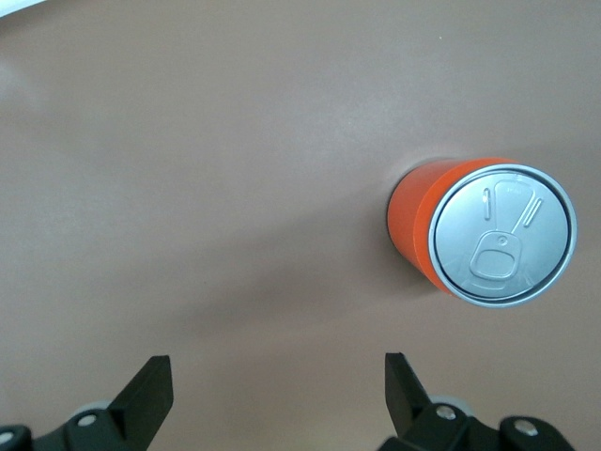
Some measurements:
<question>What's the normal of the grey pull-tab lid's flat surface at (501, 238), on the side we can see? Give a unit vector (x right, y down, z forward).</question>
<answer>x=-0.03, y=0.18, z=-0.98</answer>
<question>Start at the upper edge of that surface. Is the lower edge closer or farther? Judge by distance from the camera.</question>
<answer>farther</answer>
